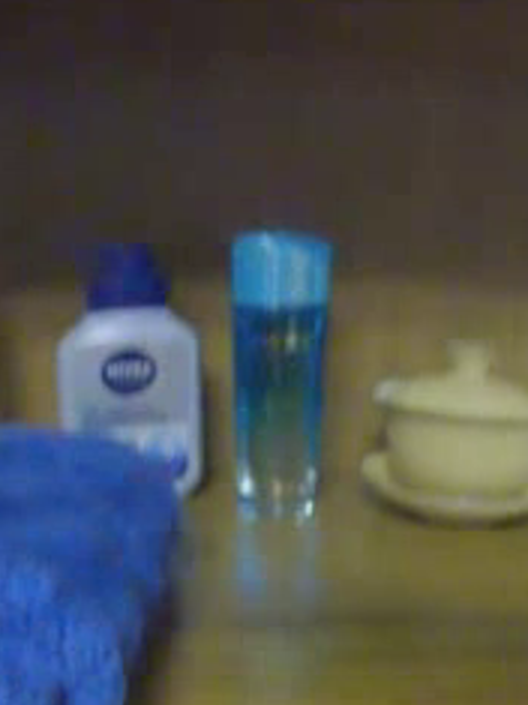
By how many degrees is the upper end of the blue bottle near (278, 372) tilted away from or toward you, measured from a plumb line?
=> 8° away from me
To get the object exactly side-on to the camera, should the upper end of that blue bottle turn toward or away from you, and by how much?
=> turn it 7° away from me
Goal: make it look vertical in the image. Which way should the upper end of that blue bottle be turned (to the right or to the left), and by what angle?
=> turn it 1° to the left
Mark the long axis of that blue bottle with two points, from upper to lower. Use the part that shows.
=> (282, 228) and (278, 518)
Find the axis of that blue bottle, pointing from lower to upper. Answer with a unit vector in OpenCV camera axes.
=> [-0.01, -1.00, -0.10]
